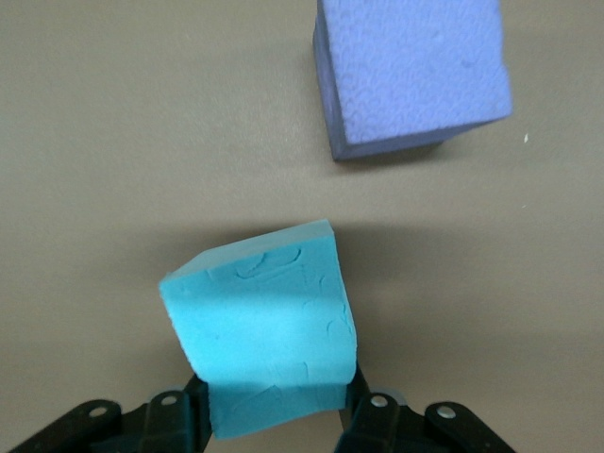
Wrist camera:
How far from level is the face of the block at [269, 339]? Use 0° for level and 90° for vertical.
8°
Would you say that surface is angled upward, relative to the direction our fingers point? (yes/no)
no
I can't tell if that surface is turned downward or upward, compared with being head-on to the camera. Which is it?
down
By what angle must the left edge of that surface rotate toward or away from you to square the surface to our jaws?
turn it away from me by 3°
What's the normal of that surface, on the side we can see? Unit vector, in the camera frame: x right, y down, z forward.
[0.05, 0.24, -0.97]
